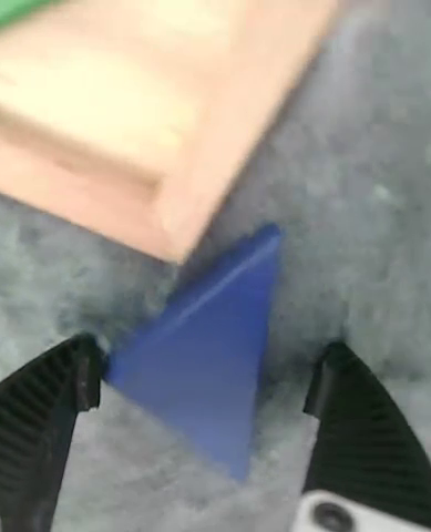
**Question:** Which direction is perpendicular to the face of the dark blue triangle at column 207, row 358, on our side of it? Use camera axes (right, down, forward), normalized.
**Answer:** (0.06, 0.50, -0.86)

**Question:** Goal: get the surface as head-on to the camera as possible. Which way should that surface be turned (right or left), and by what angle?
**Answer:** turn it 3° left

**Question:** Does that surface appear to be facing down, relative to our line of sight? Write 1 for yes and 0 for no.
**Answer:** 1

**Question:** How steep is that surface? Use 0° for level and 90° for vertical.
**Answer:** 2°

